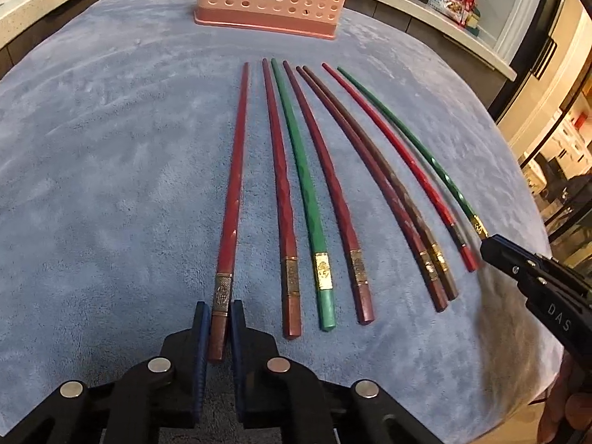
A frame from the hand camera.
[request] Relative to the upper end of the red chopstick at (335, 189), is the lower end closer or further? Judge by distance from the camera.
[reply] closer
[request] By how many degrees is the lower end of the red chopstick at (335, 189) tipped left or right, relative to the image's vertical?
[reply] 18 degrees right
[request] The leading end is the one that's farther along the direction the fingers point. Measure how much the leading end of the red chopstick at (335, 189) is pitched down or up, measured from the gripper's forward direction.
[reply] 47 degrees up
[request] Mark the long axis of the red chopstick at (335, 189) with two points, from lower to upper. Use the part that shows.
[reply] (367, 323) and (284, 61)
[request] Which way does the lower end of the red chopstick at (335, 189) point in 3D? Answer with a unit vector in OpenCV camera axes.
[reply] x=0.17, y=0.86, z=-0.48
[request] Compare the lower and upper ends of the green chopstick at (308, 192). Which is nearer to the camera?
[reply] lower
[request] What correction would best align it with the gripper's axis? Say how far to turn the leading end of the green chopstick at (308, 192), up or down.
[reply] turn it 46 degrees down
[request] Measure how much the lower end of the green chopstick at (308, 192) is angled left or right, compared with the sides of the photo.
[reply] 12 degrees right
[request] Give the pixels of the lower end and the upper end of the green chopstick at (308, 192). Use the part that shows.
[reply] (329, 330) and (272, 58)
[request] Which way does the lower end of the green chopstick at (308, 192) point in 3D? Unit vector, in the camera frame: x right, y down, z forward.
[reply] x=0.13, y=0.86, z=-0.49
